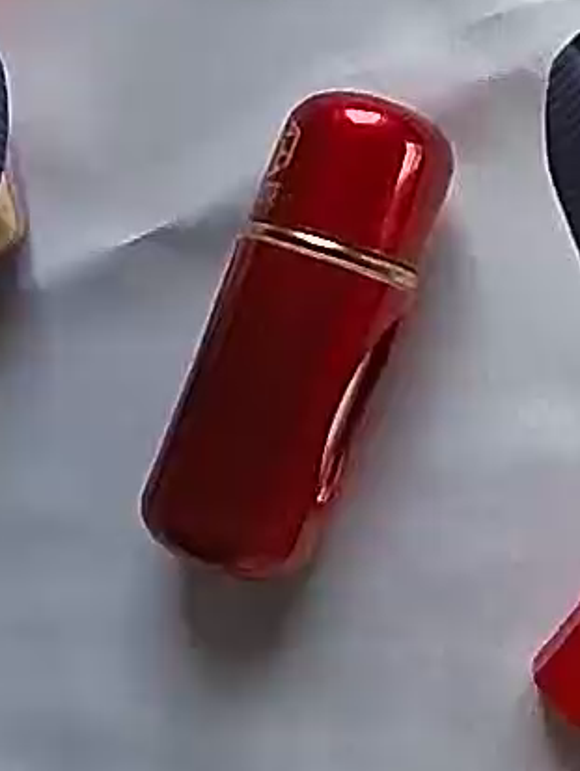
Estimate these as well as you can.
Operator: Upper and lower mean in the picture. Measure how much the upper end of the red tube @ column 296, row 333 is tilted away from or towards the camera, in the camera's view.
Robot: towards by 2°
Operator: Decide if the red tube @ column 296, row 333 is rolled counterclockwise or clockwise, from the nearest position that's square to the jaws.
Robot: clockwise
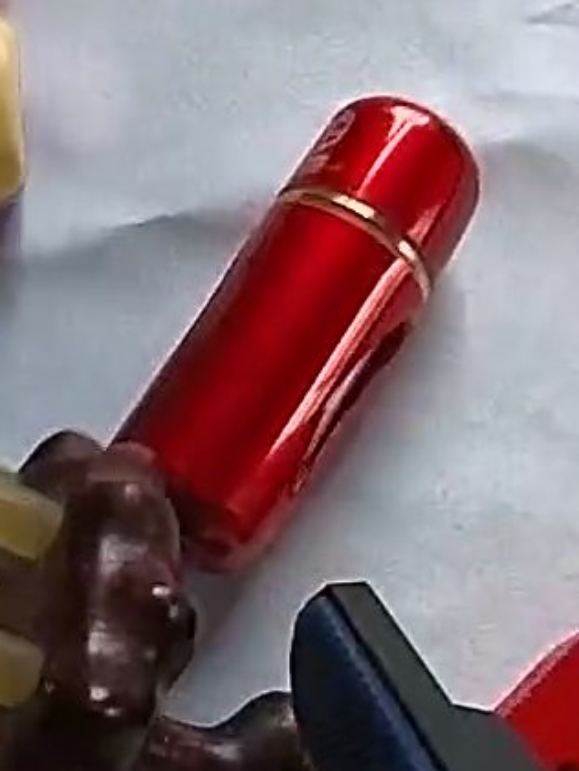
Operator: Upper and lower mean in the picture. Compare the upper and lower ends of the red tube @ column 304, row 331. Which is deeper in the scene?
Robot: upper
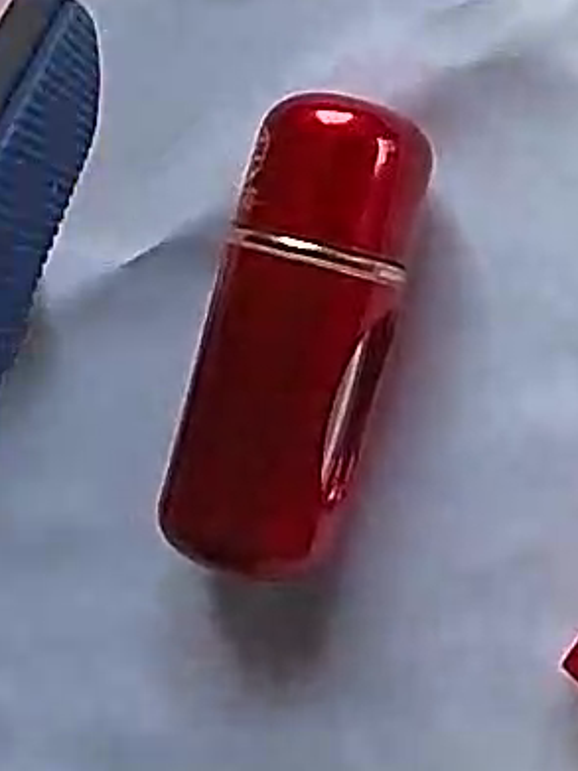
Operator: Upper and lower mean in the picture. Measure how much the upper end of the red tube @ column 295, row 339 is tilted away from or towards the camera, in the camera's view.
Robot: towards by 3°
